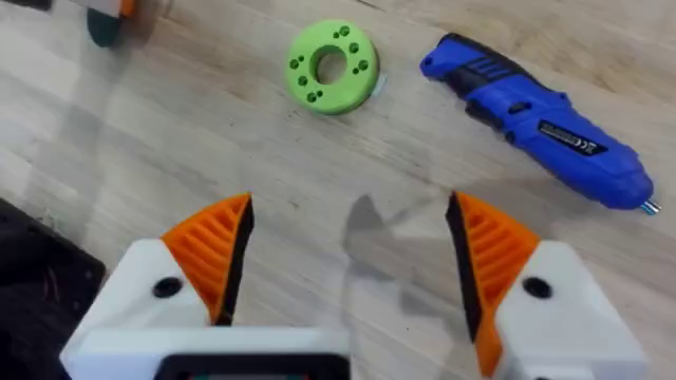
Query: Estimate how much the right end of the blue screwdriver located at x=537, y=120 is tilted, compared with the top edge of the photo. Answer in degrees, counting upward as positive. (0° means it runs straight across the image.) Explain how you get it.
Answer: Ends: right x=657, y=212; left x=435, y=43
Result: -37
